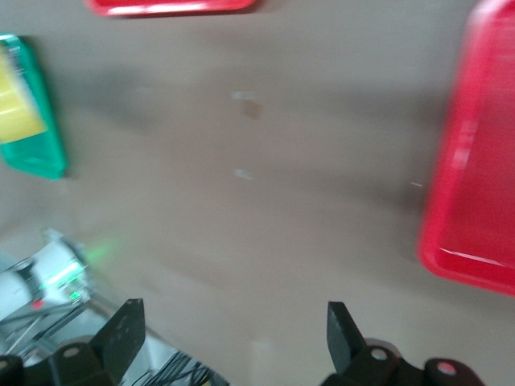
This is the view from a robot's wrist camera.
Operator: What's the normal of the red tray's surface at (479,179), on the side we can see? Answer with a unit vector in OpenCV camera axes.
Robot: x=-0.47, y=0.39, z=-0.79
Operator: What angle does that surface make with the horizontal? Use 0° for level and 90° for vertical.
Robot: 0 degrees
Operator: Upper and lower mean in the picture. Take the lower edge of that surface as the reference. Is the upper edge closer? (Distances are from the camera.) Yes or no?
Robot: yes
